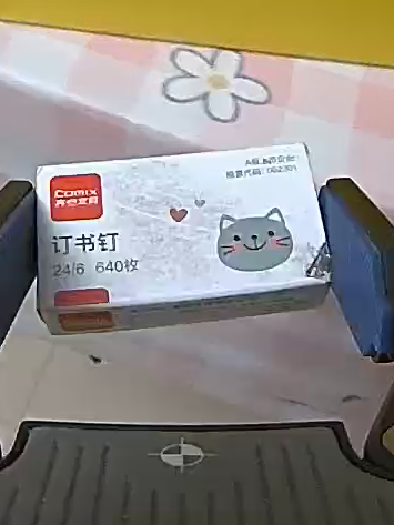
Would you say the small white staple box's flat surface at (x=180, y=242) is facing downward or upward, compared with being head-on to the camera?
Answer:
Up.
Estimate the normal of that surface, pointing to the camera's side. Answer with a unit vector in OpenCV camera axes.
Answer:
[0.01, -0.40, -0.92]
